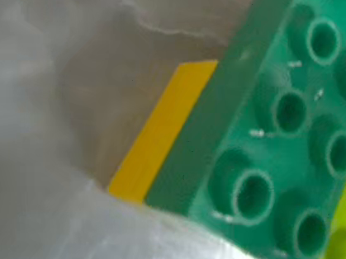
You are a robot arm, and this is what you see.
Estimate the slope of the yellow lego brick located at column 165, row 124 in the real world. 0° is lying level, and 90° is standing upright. 7°
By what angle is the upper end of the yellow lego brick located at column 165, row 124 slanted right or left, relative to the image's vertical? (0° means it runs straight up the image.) Right by 30°
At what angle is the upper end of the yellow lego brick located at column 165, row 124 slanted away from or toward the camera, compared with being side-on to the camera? Away from the camera by 3°
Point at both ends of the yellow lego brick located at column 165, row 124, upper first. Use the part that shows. column 205, row 55 and column 121, row 200
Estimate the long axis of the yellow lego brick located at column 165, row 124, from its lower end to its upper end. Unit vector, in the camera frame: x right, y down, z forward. (0.50, -0.87, 0.05)
